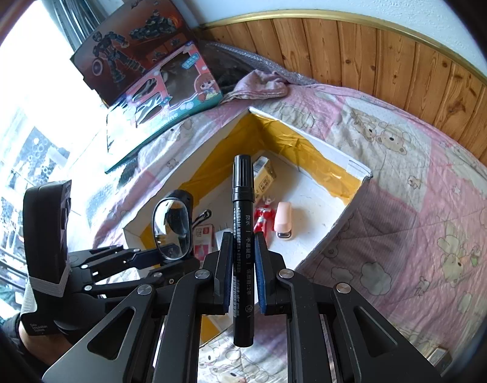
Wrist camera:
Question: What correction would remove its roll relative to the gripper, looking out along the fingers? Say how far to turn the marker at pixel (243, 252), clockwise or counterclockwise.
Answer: 0 deg.

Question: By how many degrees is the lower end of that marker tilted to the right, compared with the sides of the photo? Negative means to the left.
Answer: 0

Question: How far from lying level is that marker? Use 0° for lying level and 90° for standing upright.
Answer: 9 deg.

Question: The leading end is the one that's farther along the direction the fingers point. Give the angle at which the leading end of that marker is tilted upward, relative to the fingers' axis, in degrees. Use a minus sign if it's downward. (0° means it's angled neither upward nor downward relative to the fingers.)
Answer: 55

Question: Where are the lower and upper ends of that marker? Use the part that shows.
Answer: (243, 347) and (243, 154)

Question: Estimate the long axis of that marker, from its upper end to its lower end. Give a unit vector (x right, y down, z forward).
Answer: (0.00, 0.95, -0.33)

